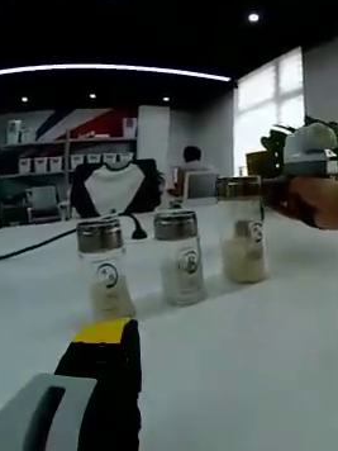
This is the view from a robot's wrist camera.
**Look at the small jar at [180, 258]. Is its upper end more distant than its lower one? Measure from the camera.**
no

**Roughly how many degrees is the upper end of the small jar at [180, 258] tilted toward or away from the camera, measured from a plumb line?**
3° away from the camera

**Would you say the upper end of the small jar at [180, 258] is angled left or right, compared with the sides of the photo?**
left

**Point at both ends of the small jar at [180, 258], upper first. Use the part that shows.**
[174, 211] and [188, 304]

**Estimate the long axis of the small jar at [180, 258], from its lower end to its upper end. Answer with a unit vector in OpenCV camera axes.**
x=-0.12, y=-0.99, z=-0.10

